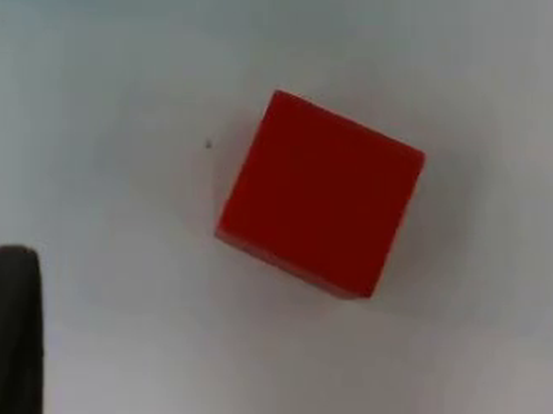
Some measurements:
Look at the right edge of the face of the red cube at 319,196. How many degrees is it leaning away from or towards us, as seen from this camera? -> Away by 6°.
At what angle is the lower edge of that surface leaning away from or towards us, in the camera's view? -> Towards by 5°.
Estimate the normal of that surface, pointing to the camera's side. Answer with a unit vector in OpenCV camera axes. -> (0.06, -0.08, -0.99)
